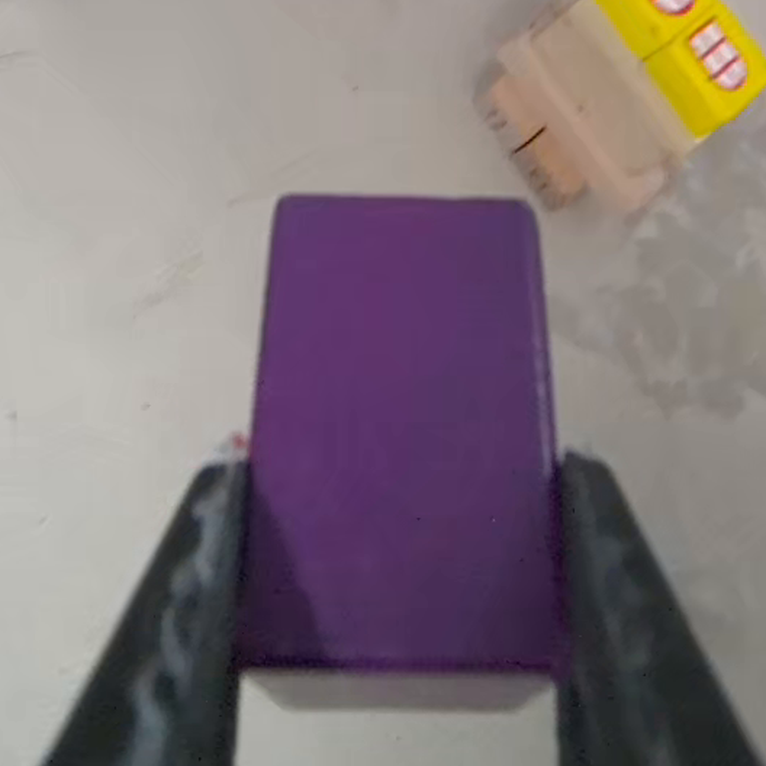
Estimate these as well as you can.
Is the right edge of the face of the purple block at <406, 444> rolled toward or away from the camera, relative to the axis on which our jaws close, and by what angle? 1° away from the camera.
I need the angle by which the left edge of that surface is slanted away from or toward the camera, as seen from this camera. 2° toward the camera.
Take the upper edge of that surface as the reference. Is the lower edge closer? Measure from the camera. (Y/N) Y
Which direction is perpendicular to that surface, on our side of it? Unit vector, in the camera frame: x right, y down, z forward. x=0.02, y=-0.25, z=-0.97
